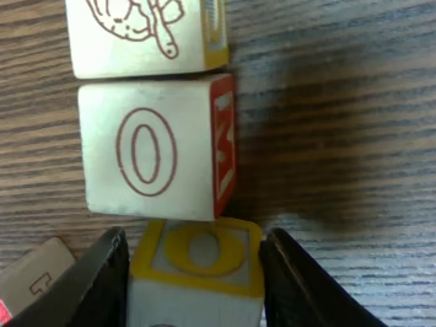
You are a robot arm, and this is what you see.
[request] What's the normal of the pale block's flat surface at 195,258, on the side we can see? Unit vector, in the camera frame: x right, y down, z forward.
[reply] (0.05, -0.86, -0.50)
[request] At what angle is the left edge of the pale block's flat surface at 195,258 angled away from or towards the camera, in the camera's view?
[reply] 3° towards.
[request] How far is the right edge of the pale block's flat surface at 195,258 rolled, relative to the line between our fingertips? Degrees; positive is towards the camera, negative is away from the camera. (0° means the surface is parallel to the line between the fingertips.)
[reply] -1
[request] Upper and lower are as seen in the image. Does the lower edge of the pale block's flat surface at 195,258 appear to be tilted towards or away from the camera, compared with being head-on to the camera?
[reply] Towards.
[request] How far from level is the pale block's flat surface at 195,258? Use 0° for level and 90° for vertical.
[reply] 77°.
